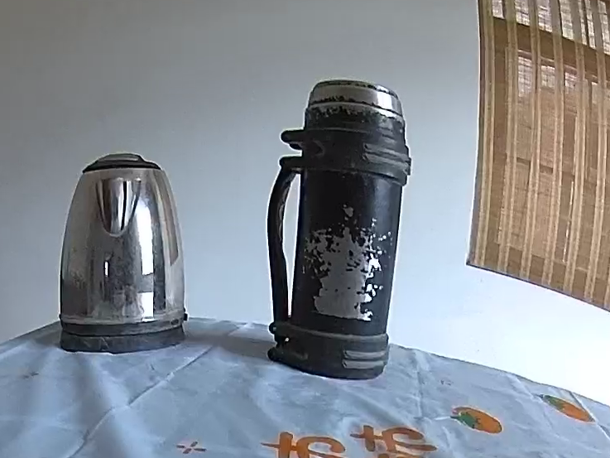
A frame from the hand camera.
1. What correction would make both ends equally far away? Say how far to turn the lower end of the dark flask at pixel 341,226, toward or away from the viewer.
Turn it 1° away from the viewer
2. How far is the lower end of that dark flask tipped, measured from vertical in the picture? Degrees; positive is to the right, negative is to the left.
-6
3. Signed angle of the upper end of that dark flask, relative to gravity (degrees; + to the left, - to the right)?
-1
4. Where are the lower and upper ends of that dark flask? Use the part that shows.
323,376 and 352,80
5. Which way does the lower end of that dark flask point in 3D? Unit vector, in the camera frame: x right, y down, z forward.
x=-0.10, y=0.99, z=0.01
